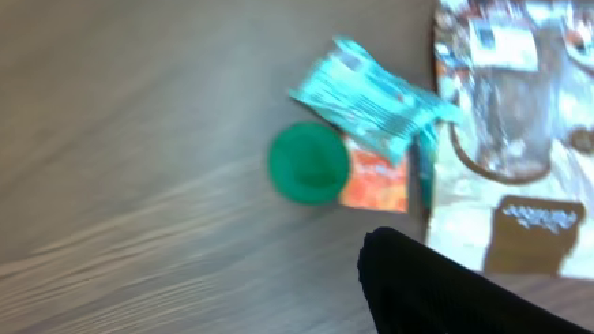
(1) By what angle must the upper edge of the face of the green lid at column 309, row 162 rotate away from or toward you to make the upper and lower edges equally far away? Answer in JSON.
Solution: {"turn": "away", "degrees": 3}
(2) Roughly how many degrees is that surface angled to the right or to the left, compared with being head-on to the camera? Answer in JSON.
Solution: {"direction": "right", "degrees": 4}
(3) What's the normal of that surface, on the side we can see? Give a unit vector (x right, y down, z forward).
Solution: [0.04, 0.06, -1.00]
